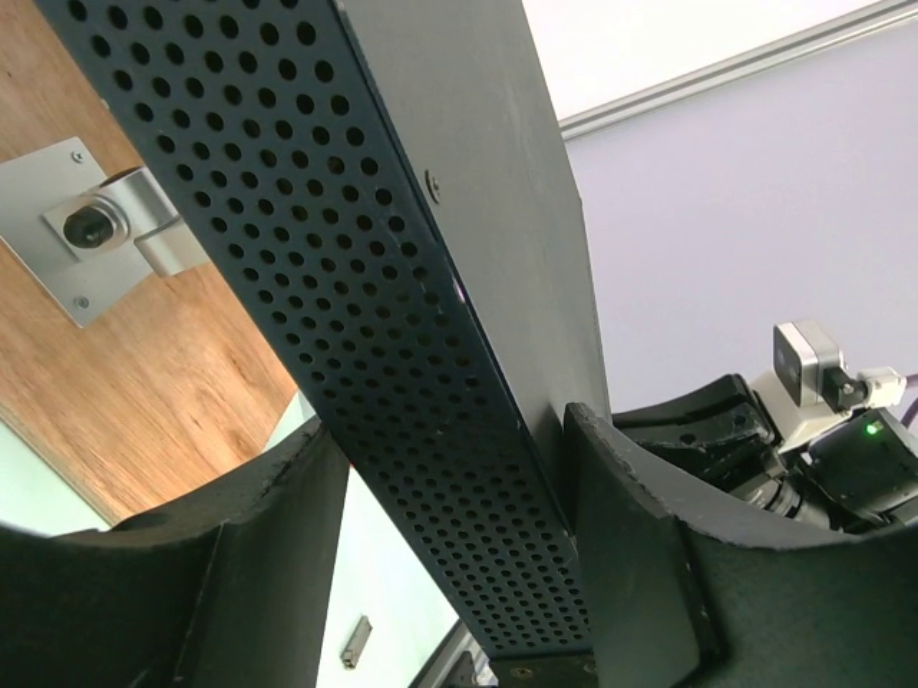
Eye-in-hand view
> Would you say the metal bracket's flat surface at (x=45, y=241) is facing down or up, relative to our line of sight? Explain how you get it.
Normal (right, down, forward): [0.92, -0.24, -0.31]
Result: Up
